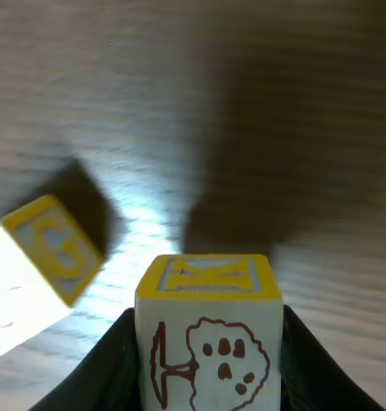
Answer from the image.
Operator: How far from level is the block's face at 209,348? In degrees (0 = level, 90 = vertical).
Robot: 13°
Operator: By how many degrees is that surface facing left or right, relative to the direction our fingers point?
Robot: 0°
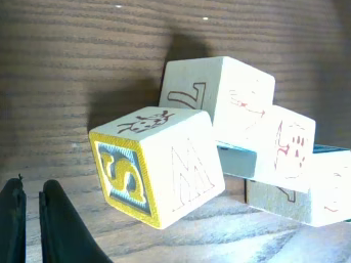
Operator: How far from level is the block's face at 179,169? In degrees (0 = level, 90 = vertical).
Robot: 1°
